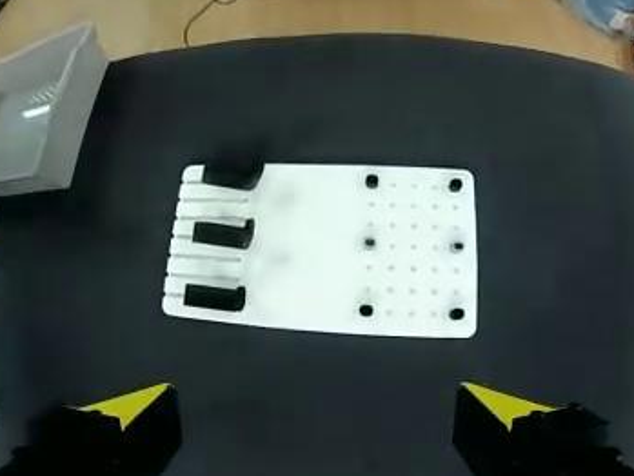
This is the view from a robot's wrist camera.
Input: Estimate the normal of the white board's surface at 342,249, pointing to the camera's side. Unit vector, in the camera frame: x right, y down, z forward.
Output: (-0.14, -0.27, -0.95)
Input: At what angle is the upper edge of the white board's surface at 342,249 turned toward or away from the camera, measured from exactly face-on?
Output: Away from the camera by 14 degrees.
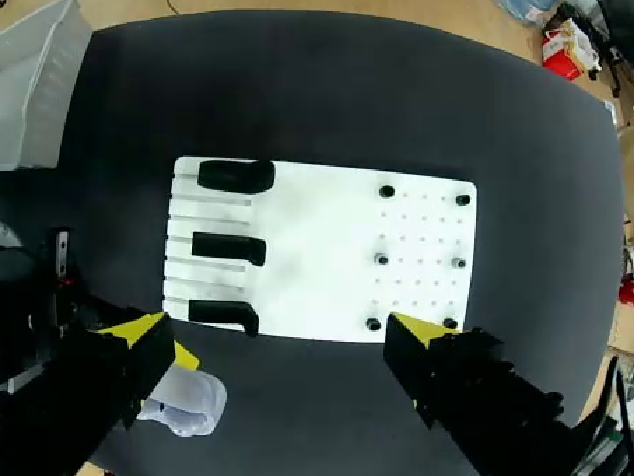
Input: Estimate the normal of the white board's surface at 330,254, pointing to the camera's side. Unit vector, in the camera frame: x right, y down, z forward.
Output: (0.04, 0.02, -1.00)
